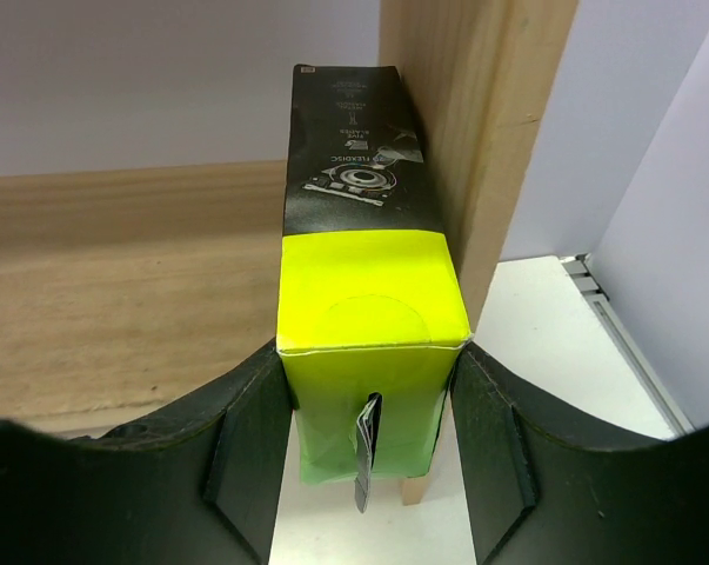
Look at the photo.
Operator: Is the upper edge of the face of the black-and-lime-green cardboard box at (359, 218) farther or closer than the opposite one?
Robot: Farther.
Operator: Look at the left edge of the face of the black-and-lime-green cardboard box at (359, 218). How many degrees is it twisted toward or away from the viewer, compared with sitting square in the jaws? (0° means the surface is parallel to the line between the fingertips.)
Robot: Toward the viewer by 2 degrees.
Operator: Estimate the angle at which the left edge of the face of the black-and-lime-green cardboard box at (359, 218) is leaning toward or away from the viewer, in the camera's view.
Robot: Toward the viewer by 2 degrees.
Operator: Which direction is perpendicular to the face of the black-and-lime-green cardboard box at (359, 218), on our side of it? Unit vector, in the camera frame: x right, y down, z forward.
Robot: x=0.01, y=-0.67, z=-0.74
